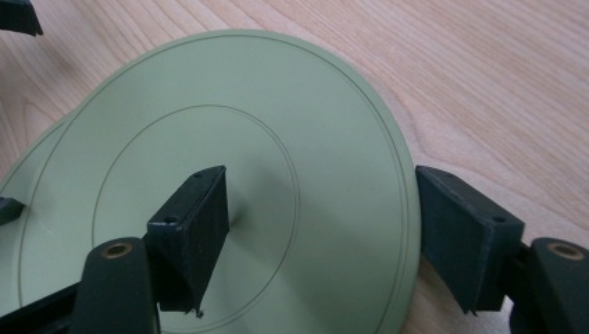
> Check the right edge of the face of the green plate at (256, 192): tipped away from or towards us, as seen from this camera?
towards
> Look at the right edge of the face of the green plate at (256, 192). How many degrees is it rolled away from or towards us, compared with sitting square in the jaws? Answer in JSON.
{"direction": "towards", "degrees": 12}
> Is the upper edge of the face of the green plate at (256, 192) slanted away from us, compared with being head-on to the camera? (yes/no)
yes
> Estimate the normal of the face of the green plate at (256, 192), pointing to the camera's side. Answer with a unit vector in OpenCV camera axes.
[-0.20, -0.25, -0.95]
